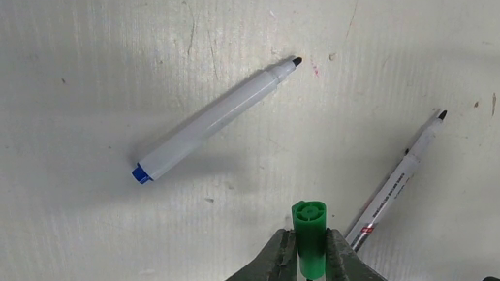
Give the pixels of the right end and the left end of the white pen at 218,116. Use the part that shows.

299,55 and 136,179

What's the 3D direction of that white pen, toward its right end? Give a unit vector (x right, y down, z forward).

x=0.78, y=-0.61, z=0.11

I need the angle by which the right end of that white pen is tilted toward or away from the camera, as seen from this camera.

Away by 5 deg.

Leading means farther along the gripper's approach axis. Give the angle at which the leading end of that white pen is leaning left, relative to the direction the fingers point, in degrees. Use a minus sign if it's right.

-52

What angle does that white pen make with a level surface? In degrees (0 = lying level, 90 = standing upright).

1 deg.

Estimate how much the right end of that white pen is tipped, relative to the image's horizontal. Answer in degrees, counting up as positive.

37

